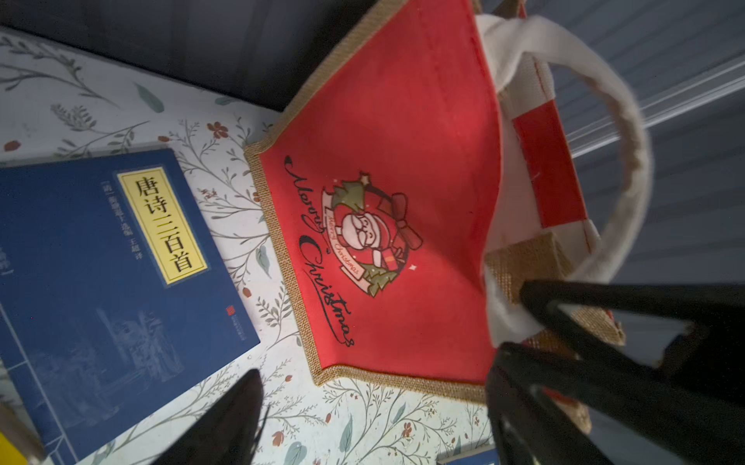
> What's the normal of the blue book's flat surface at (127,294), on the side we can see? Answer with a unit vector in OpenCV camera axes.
(0.60, -0.24, -0.76)
